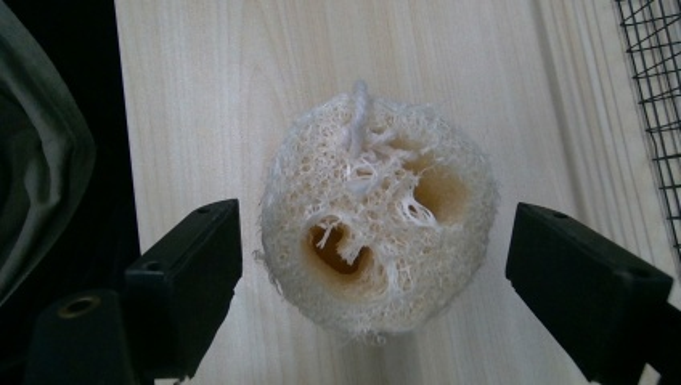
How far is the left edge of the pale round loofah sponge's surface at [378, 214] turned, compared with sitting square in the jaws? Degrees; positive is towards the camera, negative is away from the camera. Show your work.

Normal (right, down, forward): [0.00, 0.08, -1.00]
Line between the fingertips: [1.00, 0.01, 0.01]
Result: 0

